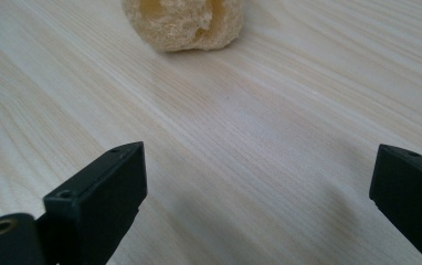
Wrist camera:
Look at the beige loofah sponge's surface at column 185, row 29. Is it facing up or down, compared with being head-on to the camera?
Down.
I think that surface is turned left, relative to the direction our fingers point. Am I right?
No.
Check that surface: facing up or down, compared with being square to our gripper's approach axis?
Down.
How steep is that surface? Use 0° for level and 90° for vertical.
89 degrees.
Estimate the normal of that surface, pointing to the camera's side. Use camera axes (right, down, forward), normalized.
x=0.18, y=0.86, z=-0.48
